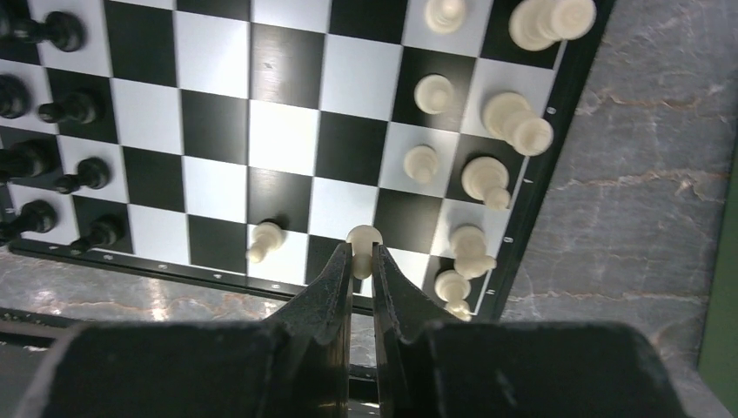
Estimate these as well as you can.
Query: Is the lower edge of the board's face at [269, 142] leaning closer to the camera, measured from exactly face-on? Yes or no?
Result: no
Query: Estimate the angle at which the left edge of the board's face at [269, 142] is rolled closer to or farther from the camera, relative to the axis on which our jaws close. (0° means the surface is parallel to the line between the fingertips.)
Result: farther from the camera by 5 degrees
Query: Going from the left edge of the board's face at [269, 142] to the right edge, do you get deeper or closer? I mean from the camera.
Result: closer
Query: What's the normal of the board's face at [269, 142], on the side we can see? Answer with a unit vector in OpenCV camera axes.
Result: (-0.08, 0.40, -0.91)
